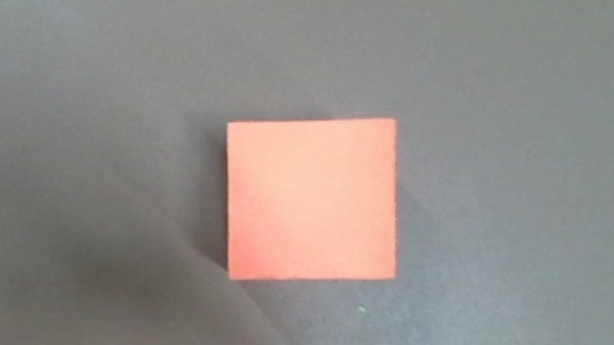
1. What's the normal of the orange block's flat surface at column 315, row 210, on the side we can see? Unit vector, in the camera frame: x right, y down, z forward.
[0.07, -0.11, -0.99]
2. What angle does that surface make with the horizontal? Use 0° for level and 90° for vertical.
0 degrees
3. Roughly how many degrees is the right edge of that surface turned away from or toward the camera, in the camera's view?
5 degrees away
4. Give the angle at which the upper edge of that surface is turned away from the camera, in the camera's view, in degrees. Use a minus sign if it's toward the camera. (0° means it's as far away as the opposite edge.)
3
